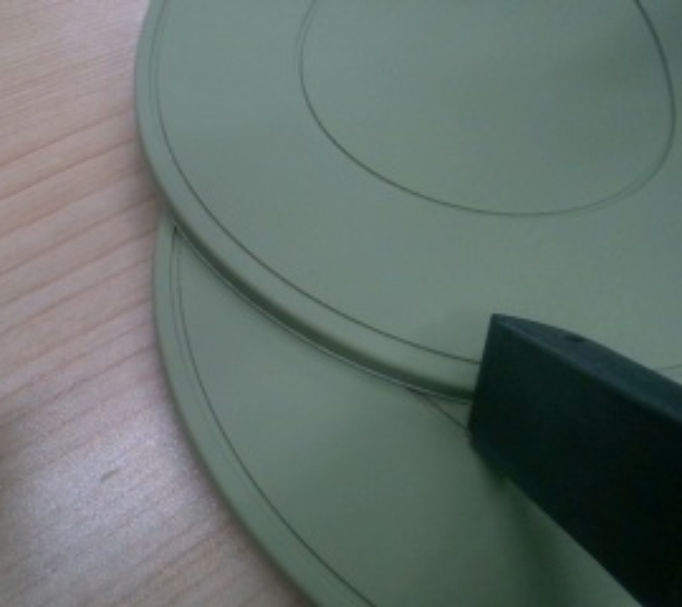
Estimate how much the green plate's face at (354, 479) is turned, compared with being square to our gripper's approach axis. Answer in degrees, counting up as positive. 43
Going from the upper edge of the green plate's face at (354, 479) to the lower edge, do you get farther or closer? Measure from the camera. closer
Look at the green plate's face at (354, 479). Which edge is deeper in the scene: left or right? right
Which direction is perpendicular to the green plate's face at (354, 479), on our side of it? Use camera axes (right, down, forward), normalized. (0.27, -0.44, -0.86)
